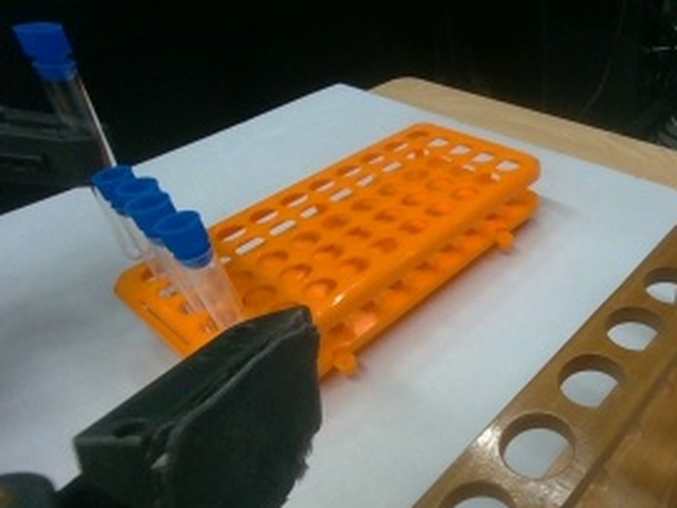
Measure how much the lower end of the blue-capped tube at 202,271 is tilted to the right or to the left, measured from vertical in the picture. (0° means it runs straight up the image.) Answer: right by 28 degrees
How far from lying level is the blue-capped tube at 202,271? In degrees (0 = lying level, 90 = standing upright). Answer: 81 degrees
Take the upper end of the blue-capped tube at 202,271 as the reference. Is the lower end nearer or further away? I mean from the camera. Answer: further away
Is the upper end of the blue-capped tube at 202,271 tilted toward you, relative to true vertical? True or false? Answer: true
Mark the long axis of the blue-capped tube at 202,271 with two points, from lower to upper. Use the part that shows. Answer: 232,326 and 171,213
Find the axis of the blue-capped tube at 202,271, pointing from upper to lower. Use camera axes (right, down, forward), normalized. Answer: [0.17, 0.72, 0.67]
